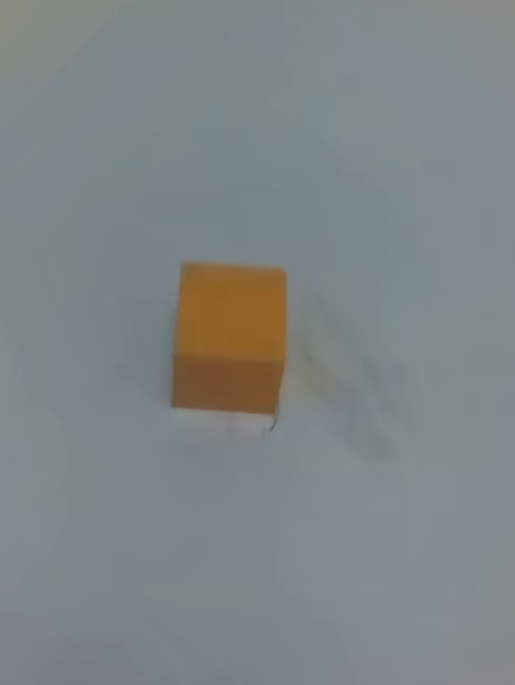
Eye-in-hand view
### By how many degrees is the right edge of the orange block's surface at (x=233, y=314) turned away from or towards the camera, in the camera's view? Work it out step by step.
Normal (right, down, forward): x=0.10, y=-0.42, z=-0.90
Result: 5° away.

